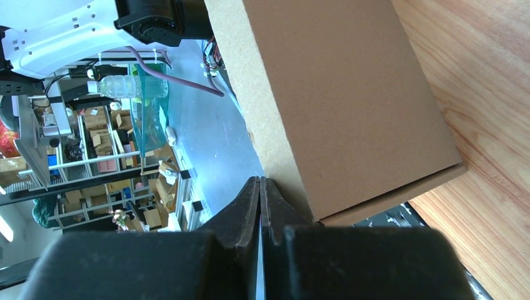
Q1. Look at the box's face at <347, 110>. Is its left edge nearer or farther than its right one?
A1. nearer

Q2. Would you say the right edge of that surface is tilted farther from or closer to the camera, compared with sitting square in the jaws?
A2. farther

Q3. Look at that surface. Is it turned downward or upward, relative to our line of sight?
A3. up

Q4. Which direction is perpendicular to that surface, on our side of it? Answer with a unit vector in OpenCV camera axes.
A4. x=0.43, y=-0.28, z=-0.86

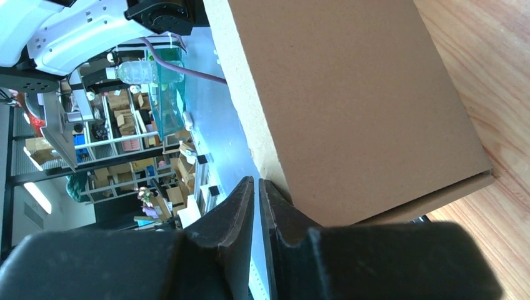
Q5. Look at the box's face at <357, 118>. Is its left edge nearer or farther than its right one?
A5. nearer

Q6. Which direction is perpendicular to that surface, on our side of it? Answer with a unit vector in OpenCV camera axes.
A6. x=0.28, y=-0.24, z=-0.93

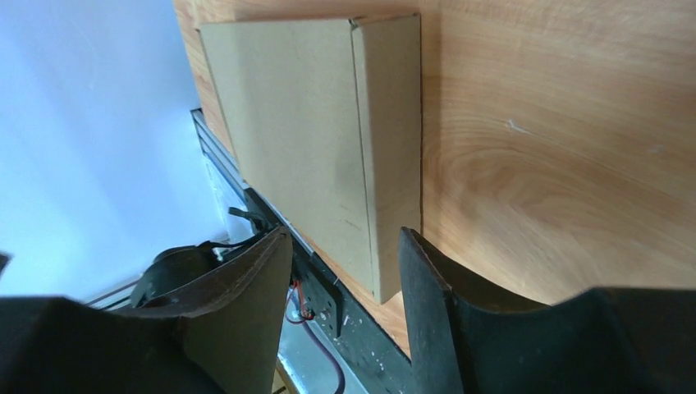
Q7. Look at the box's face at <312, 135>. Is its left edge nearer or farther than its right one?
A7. farther

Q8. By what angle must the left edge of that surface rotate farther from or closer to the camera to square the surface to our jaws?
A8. turn it closer to the camera by 52 deg

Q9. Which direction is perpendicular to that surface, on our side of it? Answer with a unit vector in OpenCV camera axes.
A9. x=-0.79, y=0.39, z=-0.48

